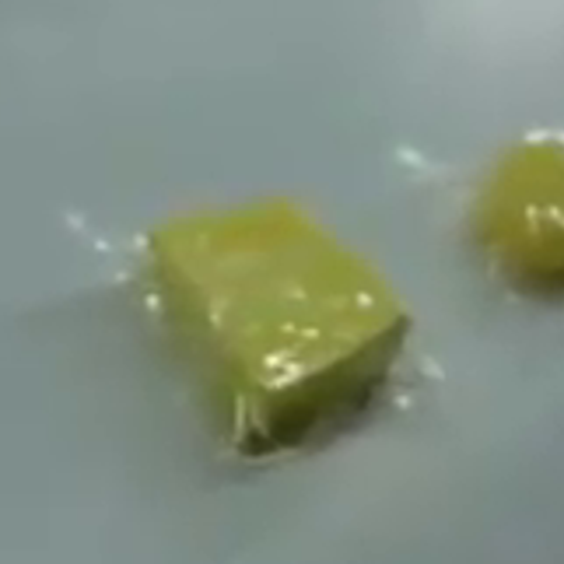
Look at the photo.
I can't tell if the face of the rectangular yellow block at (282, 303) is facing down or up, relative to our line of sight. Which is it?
Up
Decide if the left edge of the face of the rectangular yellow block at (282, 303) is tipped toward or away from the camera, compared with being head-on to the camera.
Toward the camera
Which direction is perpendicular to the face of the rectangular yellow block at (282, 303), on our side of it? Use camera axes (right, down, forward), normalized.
x=0.24, y=-0.65, z=-0.72
